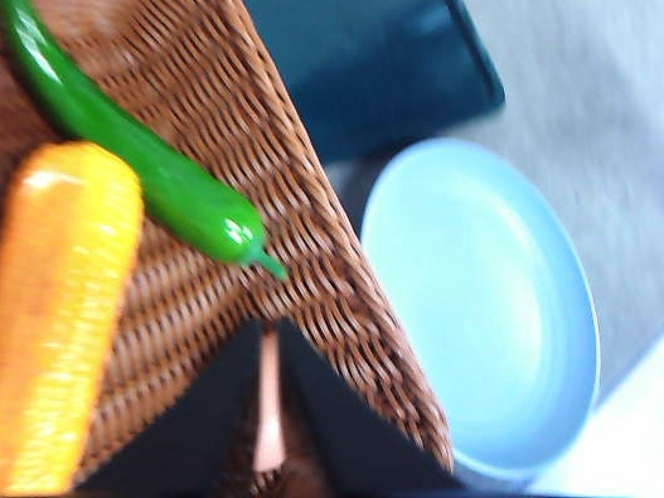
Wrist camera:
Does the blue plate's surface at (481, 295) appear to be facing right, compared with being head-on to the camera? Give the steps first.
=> Normal (right, down, forward): x=0.57, y=-0.26, z=-0.78
Result: Yes
